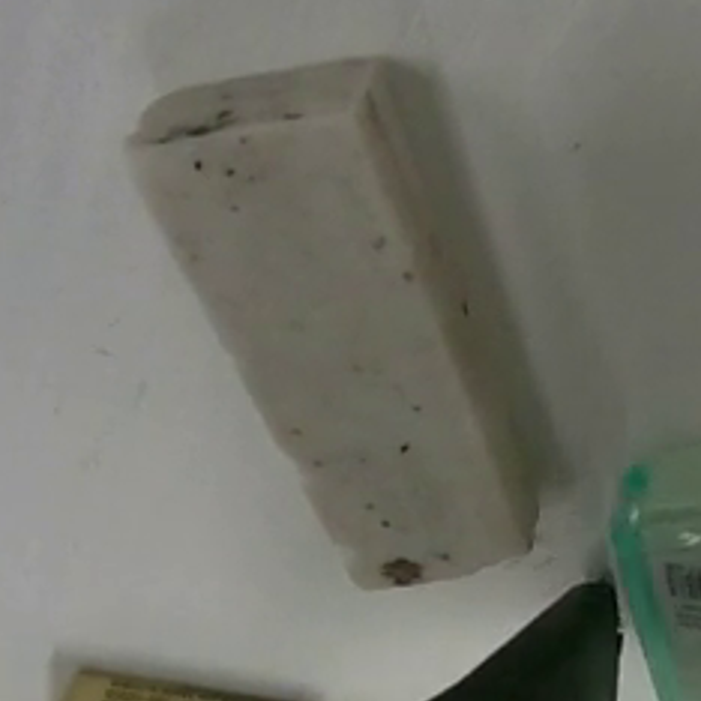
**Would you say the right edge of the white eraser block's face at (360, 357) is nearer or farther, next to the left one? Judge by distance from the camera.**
nearer

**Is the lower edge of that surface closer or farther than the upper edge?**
farther

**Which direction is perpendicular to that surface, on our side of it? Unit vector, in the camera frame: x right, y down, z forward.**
x=-0.15, y=0.57, z=-0.81

